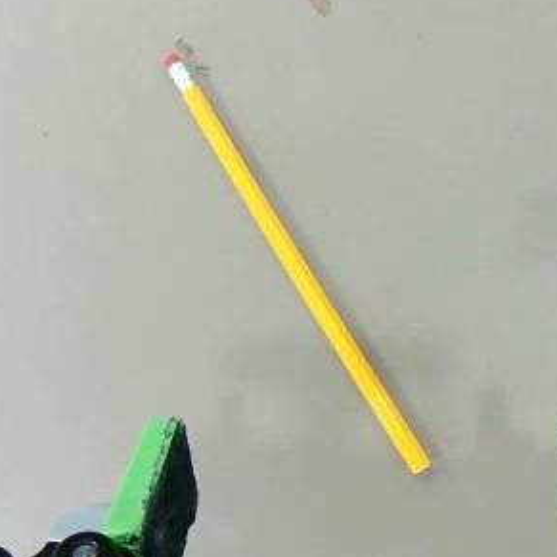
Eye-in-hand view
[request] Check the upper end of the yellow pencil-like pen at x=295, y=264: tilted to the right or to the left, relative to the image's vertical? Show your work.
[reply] Ends: upper x=169, y=55; lower x=425, y=470
Result: Left
